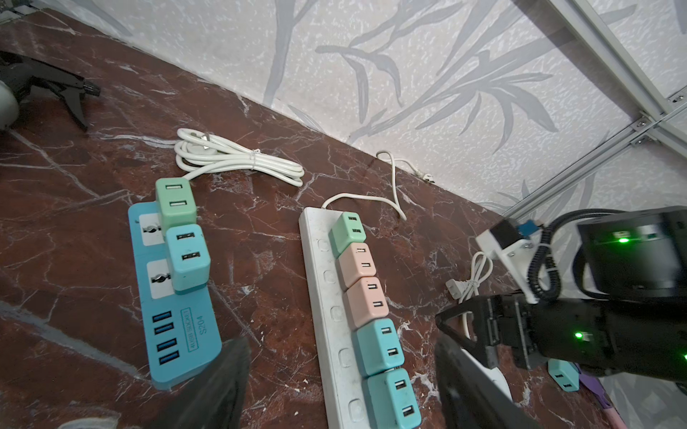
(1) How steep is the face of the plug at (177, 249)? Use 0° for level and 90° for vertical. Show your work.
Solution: Normal (right, down, forward): (0.45, -0.57, -0.68)
Up: (0.47, -0.59, -0.66)
Result: 2 deg
